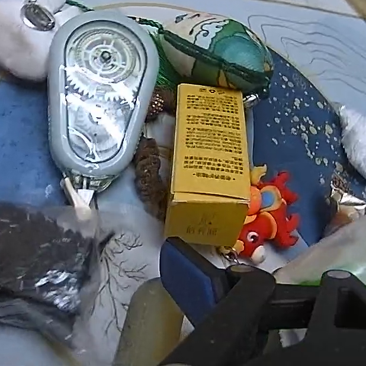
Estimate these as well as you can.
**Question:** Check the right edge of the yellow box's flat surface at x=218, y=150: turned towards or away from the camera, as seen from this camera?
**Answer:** away

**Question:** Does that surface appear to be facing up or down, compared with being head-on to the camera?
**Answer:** up

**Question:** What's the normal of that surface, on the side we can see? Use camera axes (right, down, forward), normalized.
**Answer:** [0.12, -0.67, -0.73]

